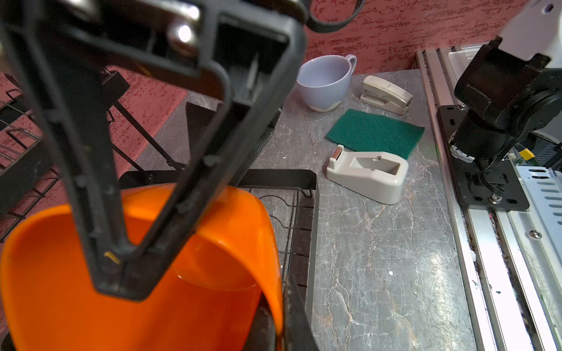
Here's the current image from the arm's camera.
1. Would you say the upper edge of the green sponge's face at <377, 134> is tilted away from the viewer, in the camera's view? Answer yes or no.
Yes.
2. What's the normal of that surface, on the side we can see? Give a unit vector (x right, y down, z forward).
x=-0.22, y=-0.59, z=-0.78
